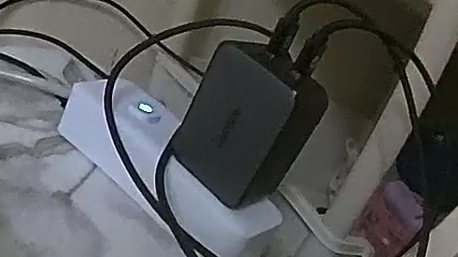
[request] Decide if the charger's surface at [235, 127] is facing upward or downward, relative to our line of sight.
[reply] Downward
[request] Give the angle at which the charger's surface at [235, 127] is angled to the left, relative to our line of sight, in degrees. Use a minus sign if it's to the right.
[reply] 26
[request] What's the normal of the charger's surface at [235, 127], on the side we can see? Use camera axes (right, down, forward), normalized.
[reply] (-0.45, 0.15, -0.88)
